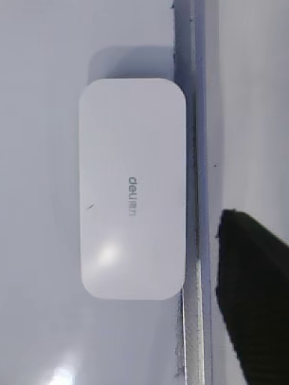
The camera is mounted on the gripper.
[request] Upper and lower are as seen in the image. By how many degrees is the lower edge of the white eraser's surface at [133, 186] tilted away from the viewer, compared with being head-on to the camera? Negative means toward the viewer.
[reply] 13
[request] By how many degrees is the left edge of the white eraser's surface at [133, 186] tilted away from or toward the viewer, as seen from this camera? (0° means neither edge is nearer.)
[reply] away from the viewer by 2°
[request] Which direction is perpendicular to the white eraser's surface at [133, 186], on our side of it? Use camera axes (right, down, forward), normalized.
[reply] [-0.01, 0.24, -0.97]
